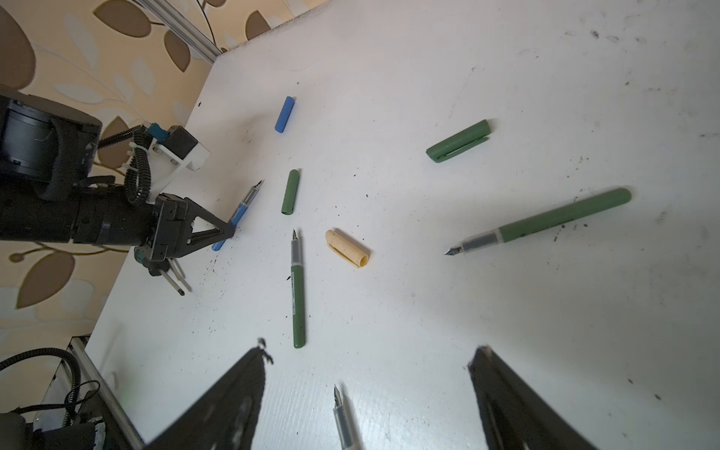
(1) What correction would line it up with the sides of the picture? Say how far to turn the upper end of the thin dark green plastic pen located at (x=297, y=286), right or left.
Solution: turn it right by 3 degrees
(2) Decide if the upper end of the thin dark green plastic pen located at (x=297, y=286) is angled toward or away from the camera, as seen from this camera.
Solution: away from the camera
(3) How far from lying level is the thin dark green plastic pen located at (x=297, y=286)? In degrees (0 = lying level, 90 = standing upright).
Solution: 0 degrees
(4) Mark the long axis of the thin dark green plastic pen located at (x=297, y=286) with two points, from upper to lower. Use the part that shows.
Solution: (x=295, y=229) and (x=300, y=348)
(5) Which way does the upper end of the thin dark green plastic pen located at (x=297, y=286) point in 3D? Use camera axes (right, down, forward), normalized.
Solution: [-0.16, -0.88, 0.44]
